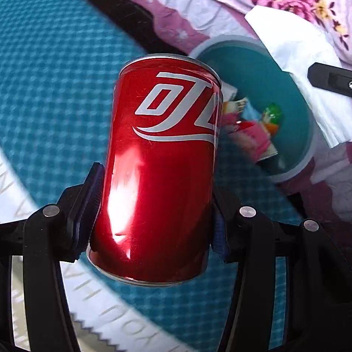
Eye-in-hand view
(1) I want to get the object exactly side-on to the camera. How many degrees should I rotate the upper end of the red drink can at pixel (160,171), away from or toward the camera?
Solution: turn it 3 degrees toward the camera
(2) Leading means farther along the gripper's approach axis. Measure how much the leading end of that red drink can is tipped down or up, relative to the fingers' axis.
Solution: 58 degrees up
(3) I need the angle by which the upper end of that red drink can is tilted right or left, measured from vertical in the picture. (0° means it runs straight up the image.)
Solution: 7 degrees right
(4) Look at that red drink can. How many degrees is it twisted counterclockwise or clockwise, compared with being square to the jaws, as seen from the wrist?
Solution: 8 degrees clockwise
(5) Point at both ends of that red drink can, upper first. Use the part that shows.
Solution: (172,54) and (144,285)
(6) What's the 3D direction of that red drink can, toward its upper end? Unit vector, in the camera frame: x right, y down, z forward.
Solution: x=0.10, y=-0.99, z=0.03
